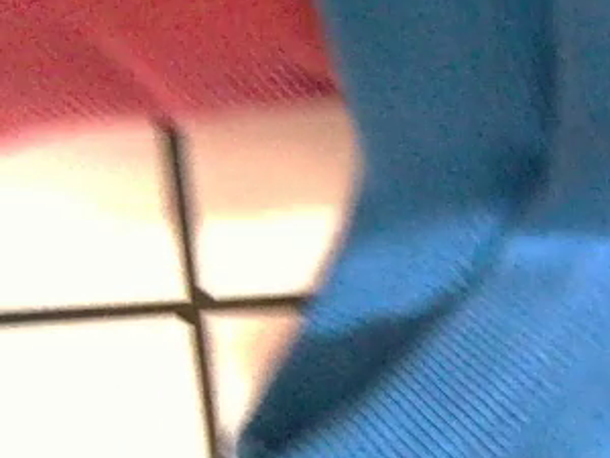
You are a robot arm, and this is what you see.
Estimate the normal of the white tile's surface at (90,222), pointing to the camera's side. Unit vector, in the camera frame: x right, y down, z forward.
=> [-0.32, 0.09, -0.94]
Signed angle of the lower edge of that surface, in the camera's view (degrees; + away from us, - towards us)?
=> 6
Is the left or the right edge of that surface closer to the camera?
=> the right edge
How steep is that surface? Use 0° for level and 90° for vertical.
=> 0°
